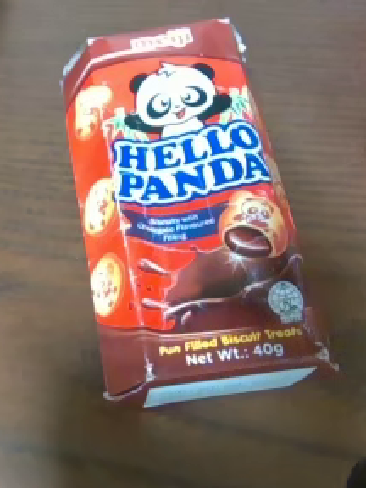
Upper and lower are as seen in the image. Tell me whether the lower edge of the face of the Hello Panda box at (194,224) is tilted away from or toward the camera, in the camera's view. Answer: toward
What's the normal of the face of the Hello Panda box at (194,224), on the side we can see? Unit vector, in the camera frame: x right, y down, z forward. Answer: [0.02, -0.42, -0.91]
